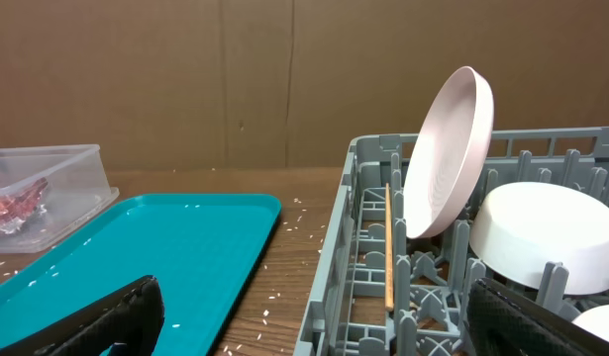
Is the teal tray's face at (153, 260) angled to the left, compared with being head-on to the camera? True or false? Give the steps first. Normal (right, down, forward): x=-0.12, y=-0.90, z=-0.42
Result: True
